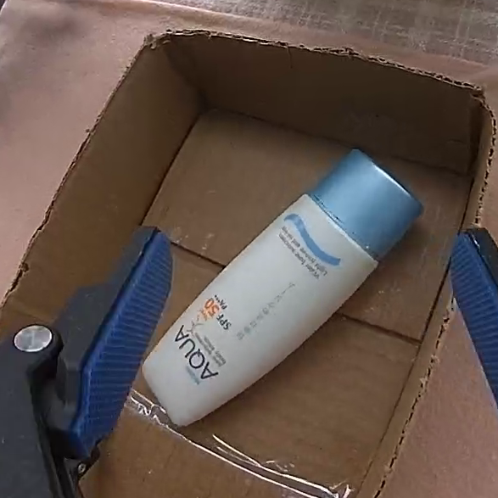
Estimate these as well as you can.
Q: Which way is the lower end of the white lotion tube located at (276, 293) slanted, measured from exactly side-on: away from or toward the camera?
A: Away
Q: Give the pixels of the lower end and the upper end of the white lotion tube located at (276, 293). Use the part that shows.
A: (158, 406) and (389, 173)
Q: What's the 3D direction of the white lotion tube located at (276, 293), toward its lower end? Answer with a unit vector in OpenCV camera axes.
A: [-0.68, 0.71, 0.19]
